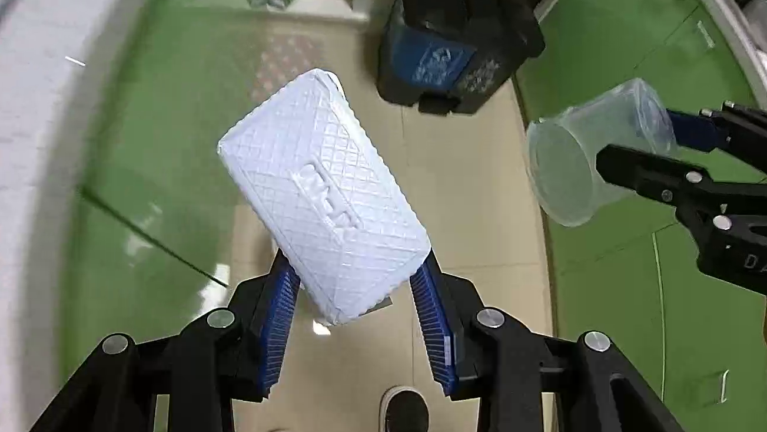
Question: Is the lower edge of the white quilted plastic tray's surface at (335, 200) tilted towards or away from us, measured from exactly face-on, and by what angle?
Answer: 2 degrees away from us

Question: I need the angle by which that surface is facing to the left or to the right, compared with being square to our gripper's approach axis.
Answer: 3 degrees to the right

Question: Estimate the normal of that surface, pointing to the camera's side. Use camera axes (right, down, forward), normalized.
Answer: x=0.13, y=0.08, z=-0.99

